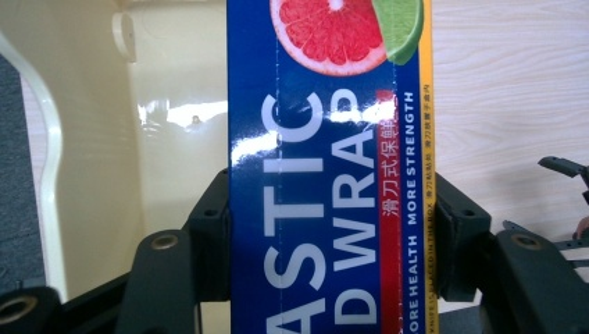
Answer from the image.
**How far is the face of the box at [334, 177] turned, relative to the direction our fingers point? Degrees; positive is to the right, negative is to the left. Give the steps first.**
Normal (right, down, forward): x=0.03, y=-0.02, z=-1.00
Fingers: x=0.00, y=-0.30, z=0.95
Result: 2

